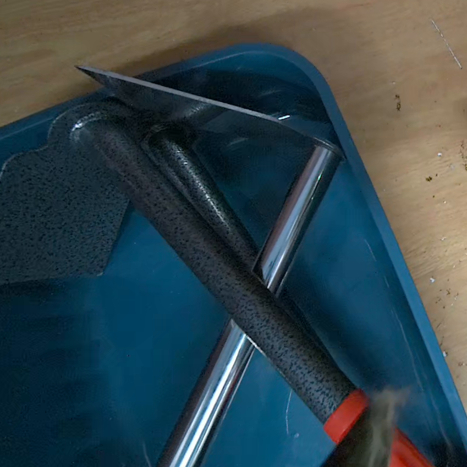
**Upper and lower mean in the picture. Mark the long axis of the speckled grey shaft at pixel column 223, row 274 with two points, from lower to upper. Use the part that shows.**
column 338, row 406 and column 78, row 108

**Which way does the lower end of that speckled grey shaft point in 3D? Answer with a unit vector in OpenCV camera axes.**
x=0.54, y=0.68, z=-0.49

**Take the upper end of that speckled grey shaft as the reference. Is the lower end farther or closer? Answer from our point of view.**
Closer

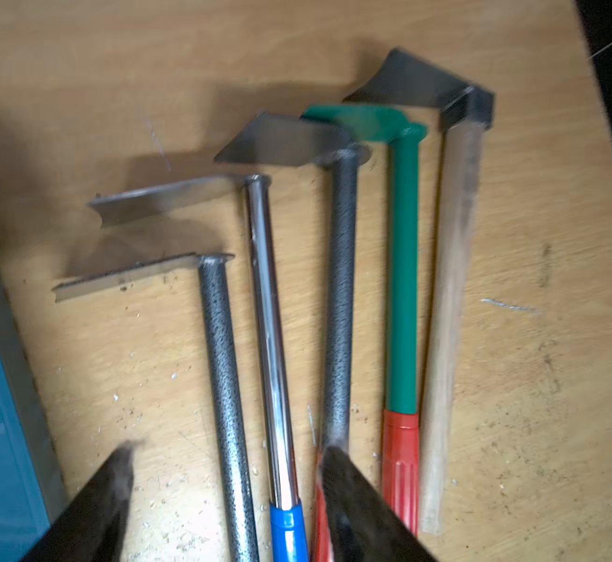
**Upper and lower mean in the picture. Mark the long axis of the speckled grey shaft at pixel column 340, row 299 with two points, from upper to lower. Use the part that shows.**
column 345, row 150 and column 333, row 452

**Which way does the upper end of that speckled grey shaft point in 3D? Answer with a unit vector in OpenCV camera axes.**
x=0.04, y=-1.00, z=0.03

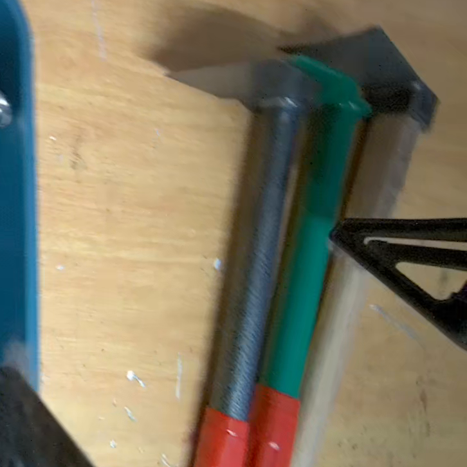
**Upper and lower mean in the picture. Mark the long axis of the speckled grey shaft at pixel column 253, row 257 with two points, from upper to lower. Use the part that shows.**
column 276, row 103 and column 230, row 417

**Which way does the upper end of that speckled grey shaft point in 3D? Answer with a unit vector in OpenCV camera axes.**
x=0.17, y=-0.98, z=0.10

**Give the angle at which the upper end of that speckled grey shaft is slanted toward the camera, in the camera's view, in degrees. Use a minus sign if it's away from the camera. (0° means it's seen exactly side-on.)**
-4

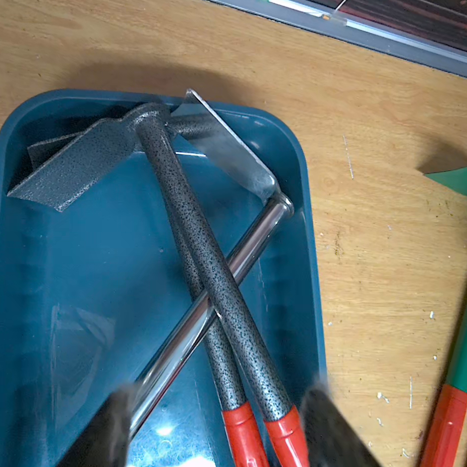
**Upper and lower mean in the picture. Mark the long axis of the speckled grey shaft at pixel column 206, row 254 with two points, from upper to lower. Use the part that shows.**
column 138, row 107 and column 281, row 417

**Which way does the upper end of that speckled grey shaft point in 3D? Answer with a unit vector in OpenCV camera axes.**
x=-0.45, y=-0.89, z=0.06

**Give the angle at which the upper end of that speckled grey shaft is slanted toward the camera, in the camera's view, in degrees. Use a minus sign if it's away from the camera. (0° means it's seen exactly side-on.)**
-3

